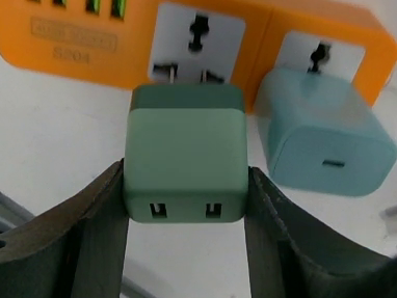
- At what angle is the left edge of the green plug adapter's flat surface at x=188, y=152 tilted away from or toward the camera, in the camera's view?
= 2° away
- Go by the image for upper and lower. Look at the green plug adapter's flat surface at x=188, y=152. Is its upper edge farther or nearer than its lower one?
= farther
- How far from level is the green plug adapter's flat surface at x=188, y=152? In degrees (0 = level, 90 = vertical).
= 53°
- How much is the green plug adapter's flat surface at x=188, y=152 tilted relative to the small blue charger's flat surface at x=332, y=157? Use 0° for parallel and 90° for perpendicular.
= 54°
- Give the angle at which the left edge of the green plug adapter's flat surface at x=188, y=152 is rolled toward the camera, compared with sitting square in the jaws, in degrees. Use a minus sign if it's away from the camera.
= 1
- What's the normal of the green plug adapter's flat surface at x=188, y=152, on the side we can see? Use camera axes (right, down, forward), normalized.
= [-0.01, -0.28, -0.96]
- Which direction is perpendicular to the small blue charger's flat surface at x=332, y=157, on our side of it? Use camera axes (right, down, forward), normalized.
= [-0.04, 0.60, -0.80]
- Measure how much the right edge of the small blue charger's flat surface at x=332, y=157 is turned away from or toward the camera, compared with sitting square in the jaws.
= 1° toward
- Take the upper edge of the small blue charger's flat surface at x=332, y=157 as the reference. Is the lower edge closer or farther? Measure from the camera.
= farther
